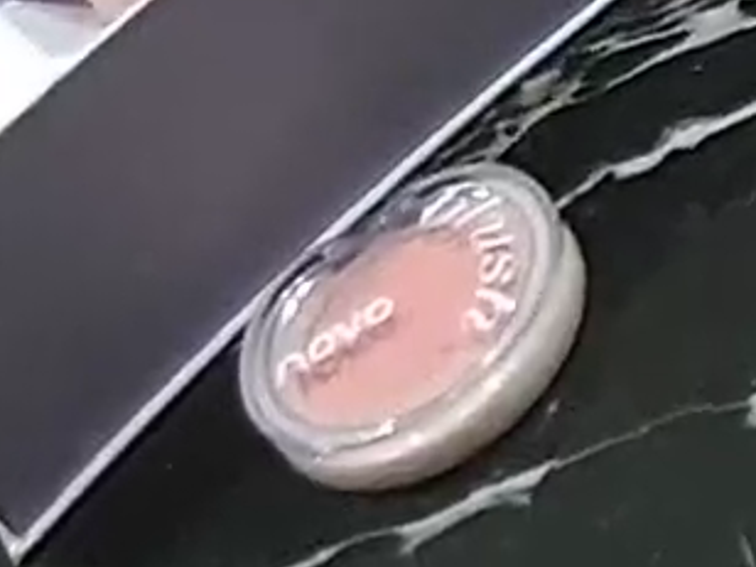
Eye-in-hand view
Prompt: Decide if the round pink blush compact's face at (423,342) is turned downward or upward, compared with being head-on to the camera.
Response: upward

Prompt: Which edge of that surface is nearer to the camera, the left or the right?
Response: the right edge

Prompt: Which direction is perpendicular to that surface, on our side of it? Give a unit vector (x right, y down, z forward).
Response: (-0.51, -0.62, -0.60)

